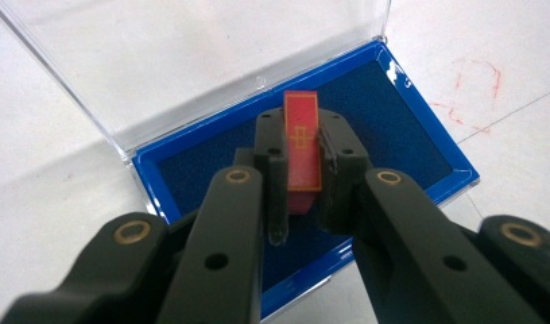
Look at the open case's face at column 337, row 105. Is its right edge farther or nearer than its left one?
farther
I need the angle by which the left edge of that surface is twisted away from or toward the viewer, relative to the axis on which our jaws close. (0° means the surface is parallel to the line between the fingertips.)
toward by 5 deg
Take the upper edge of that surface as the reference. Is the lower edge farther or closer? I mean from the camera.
closer
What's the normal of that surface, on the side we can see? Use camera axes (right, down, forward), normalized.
x=0.08, y=-0.26, z=-0.96
